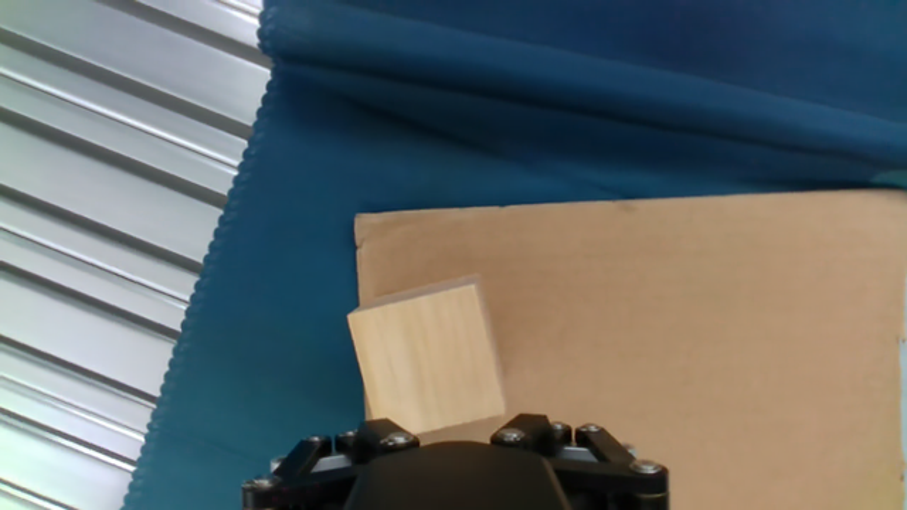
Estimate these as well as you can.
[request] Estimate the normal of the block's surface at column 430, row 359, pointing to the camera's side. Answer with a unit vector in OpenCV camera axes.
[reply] (-0.04, 0.06, -1.00)
